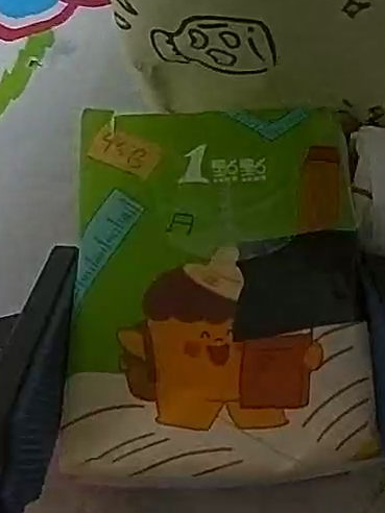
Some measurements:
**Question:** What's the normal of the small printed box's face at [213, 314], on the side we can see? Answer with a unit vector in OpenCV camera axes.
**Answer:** x=-0.01, y=-0.38, z=-0.93

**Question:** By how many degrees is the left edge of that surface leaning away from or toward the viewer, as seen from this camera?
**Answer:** Toward the viewer by 1 degree

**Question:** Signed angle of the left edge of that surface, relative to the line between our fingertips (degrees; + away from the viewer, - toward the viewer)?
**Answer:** 0

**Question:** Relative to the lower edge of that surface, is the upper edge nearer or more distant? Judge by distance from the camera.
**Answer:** More distant

